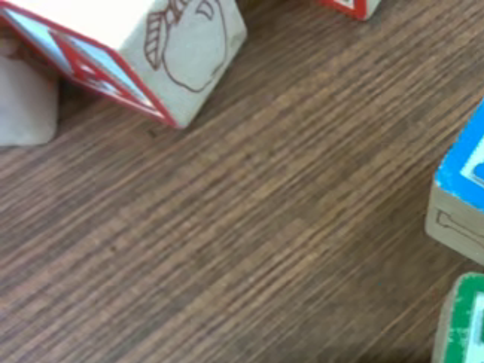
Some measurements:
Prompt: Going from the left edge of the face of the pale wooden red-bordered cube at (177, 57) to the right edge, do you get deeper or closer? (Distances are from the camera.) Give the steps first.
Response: Normal (right, down, forward): x=0.83, y=0.40, z=-0.40
Result: Deeper

